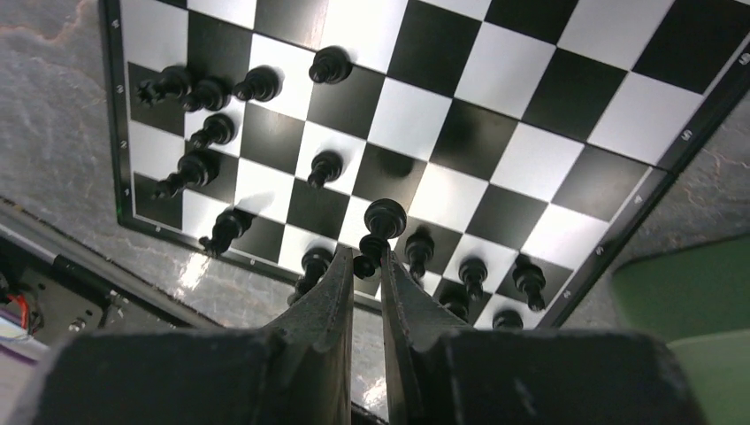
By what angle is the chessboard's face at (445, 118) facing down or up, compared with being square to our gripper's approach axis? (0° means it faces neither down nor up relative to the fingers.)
21° up
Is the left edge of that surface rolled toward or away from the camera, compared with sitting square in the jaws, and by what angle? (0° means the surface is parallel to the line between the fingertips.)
10° away
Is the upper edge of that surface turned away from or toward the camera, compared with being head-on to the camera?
Toward
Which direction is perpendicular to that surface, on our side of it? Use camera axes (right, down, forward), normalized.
[-0.16, 0.49, -0.86]
